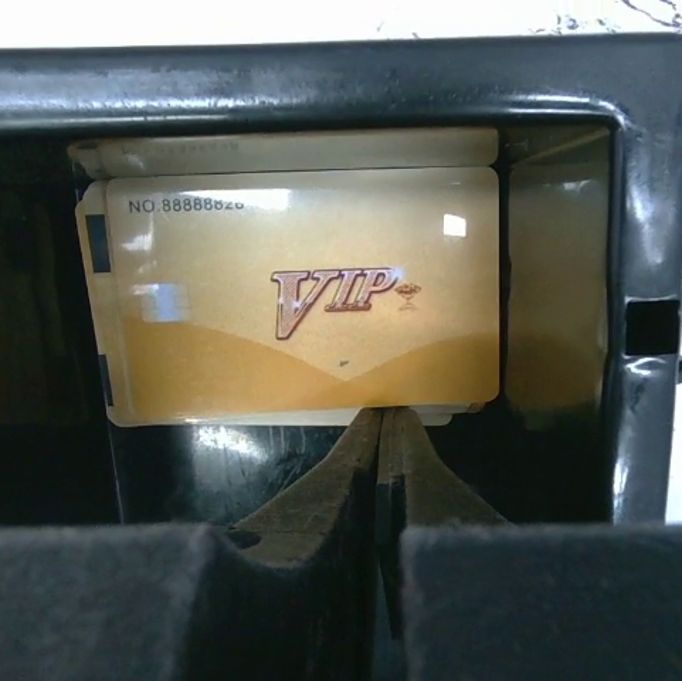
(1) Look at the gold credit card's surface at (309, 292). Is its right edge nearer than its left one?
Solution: Yes.
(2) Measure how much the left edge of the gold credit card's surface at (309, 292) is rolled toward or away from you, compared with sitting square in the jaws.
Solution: Toward me by 1 deg.
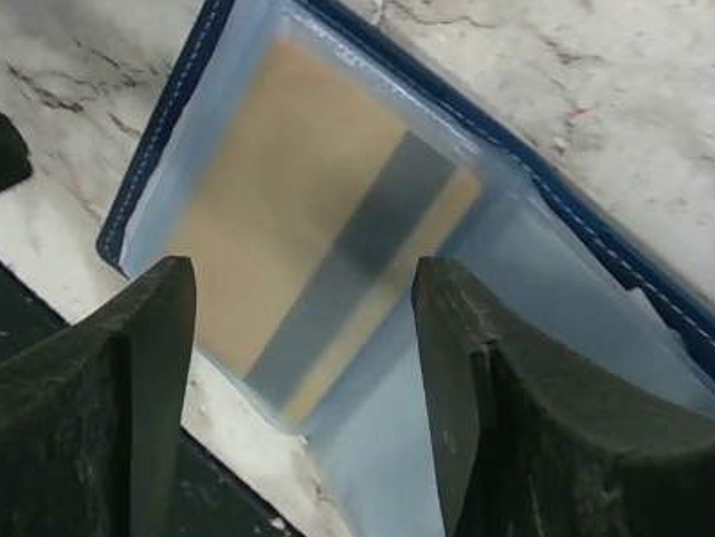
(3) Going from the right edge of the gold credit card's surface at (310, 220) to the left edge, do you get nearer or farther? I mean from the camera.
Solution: Farther.
